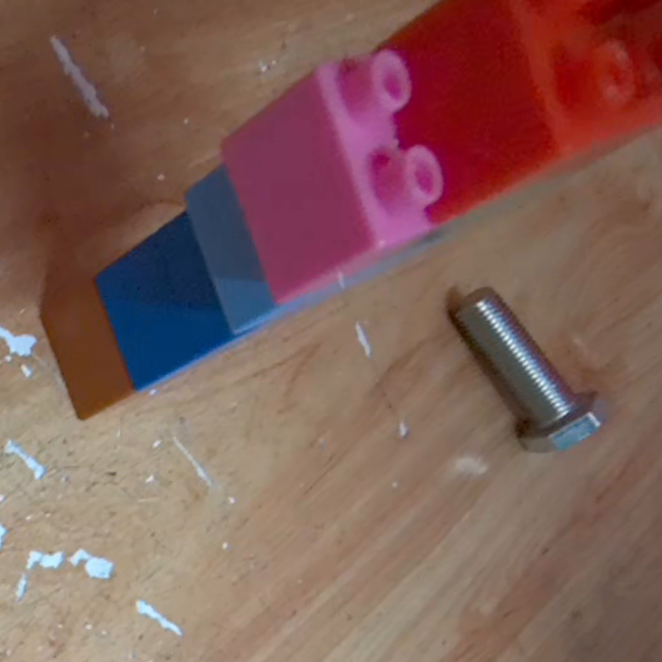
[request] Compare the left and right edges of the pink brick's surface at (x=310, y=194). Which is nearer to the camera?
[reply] right
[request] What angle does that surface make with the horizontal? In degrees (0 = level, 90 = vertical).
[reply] 80 deg
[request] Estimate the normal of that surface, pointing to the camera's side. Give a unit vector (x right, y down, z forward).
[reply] (-0.56, 0.24, -0.79)
